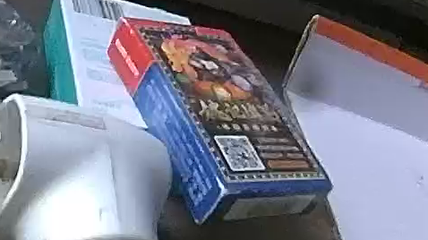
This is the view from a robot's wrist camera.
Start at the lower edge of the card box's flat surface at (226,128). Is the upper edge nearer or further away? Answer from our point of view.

further away

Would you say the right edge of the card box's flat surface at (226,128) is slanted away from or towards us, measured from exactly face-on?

away

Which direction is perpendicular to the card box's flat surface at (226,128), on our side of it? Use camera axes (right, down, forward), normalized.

(0.46, -0.70, -0.55)

